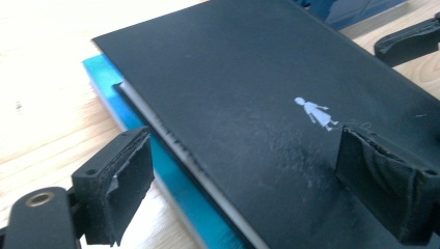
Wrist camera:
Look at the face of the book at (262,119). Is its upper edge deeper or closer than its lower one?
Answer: Deeper
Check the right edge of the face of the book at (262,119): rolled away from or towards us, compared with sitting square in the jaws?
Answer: Away
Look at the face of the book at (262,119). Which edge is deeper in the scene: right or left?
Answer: The right edge
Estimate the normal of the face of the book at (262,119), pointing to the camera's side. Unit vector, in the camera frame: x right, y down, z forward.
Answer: (0.14, -0.50, -0.85)
